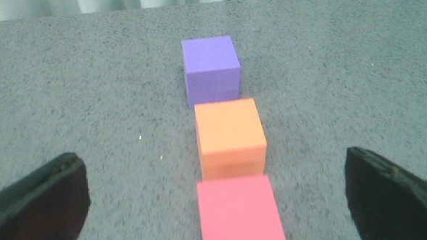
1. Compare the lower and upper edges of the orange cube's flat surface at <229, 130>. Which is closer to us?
Lower.
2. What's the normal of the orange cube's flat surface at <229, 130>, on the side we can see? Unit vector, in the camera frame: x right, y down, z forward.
[-0.02, -0.66, -0.75]
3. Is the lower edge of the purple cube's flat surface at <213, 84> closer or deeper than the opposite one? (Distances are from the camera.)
Deeper.
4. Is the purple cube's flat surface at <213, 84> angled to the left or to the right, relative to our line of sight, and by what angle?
13° right.
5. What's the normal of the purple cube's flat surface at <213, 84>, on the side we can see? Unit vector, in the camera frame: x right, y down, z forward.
[0.15, 0.77, -0.61]
